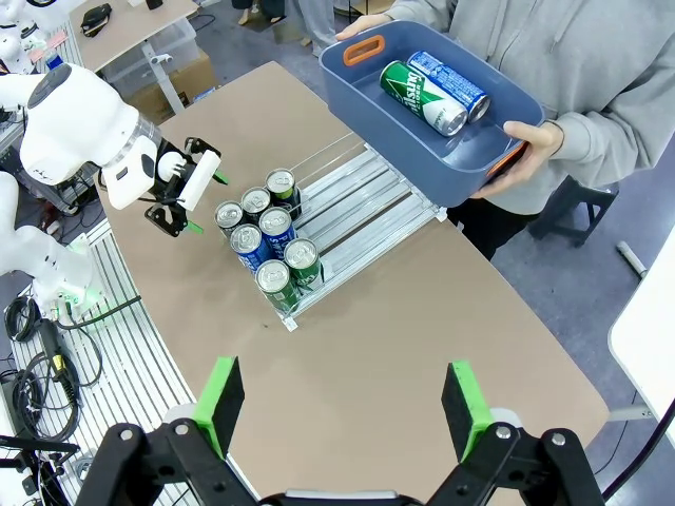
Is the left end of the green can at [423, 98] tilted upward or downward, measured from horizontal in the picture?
Up

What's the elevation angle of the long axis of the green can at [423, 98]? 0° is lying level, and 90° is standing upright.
0 degrees

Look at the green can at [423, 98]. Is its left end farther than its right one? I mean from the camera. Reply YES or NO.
YES

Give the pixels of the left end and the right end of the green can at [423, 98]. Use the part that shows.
[383, 70] and [461, 127]

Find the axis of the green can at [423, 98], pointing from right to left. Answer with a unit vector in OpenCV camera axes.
x=-0.63, y=-0.70, z=0.35

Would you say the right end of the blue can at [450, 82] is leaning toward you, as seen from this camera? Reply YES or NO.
YES

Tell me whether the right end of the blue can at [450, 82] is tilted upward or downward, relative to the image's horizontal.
Down

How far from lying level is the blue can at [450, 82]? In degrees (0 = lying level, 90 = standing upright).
1 degree

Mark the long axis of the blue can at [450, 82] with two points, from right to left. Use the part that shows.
[487, 110] and [411, 55]

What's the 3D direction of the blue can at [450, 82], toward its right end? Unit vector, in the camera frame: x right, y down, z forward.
x=0.64, y=0.70, z=-0.31

